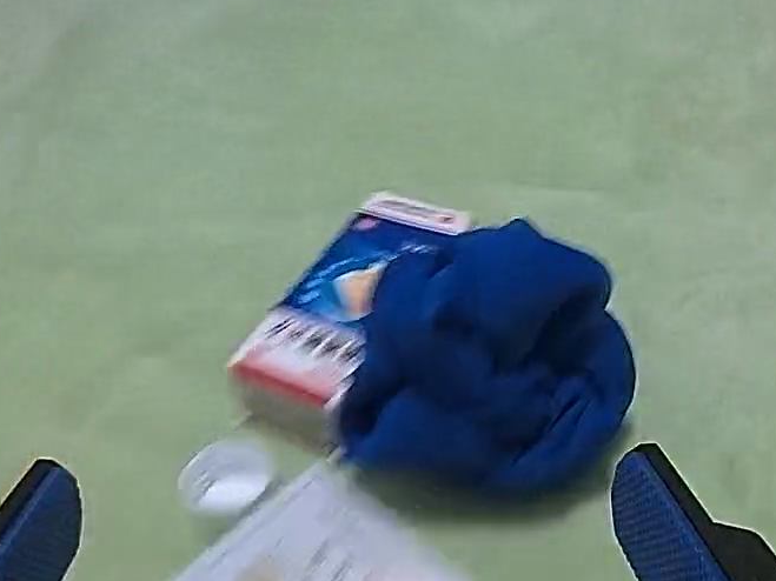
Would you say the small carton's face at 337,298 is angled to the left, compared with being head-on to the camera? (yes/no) Yes.
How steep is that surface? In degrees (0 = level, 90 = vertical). 2 deg.
